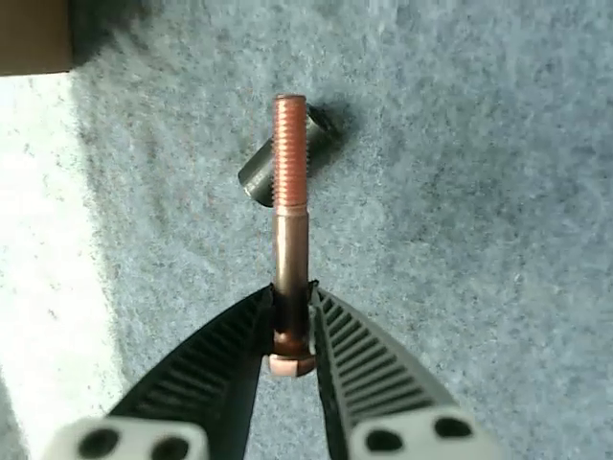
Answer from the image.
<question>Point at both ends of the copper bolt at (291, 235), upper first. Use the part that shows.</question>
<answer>(290, 95) and (292, 376)</answer>
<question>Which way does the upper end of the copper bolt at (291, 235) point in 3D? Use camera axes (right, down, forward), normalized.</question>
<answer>x=0.00, y=-0.99, z=-0.14</answer>
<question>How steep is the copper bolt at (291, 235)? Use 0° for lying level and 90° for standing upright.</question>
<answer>13 degrees.</answer>
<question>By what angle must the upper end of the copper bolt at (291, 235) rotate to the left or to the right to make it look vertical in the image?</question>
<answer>0 degrees.</answer>
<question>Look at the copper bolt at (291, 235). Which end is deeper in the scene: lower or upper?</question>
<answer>Lower.</answer>
